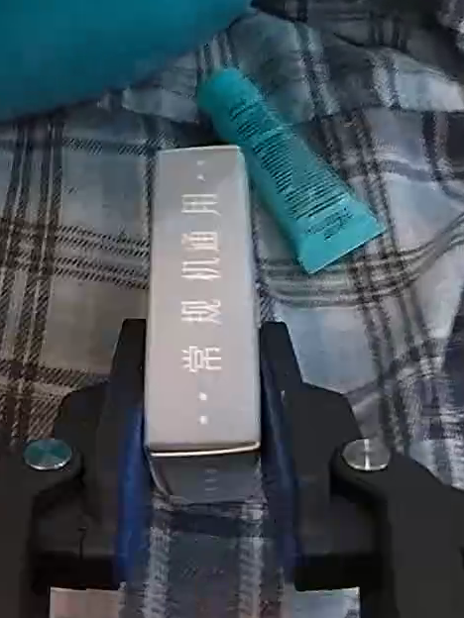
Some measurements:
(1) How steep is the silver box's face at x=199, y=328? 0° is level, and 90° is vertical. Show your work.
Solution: Normal (right, down, forward): [0.01, -0.43, -0.90]
Up: [0.14, -0.52, -0.84]
Result: 10 degrees
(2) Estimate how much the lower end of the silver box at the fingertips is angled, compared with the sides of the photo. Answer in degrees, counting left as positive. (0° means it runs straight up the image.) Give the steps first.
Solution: Ends: lower x=206, y=501; upper x=203, y=146
Result: 0
